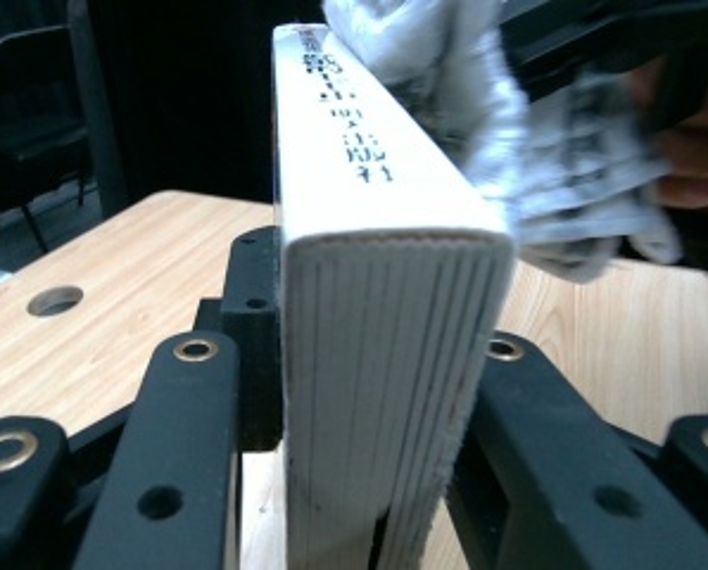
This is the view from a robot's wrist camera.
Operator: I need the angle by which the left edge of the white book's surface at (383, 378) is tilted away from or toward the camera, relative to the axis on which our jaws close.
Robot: 0°
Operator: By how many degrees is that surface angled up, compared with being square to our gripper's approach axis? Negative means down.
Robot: -14
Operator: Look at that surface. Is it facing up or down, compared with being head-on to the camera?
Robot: down
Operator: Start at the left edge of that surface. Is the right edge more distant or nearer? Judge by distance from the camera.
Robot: more distant
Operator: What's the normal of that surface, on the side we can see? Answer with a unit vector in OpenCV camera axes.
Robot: [0.11, 0.52, -0.85]
